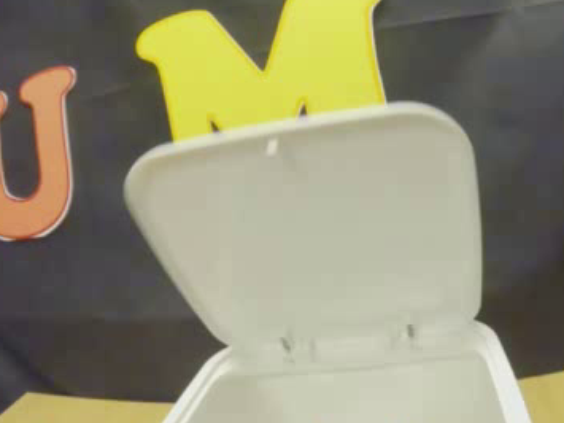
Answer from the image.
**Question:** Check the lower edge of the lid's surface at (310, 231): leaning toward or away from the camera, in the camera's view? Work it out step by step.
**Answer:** Normal (right, down, forward): [-0.13, 0.53, -0.84]
Result: Away from the camera

